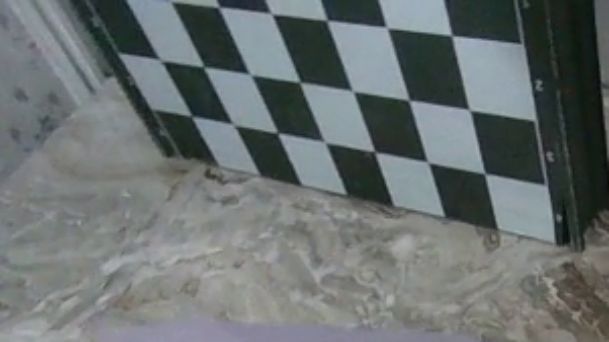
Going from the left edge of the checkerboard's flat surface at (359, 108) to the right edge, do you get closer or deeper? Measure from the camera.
Closer.
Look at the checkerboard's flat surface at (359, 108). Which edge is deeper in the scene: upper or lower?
The lower edge.
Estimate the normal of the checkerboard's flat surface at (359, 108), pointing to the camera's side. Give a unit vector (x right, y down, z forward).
[-0.59, 0.61, -0.53]
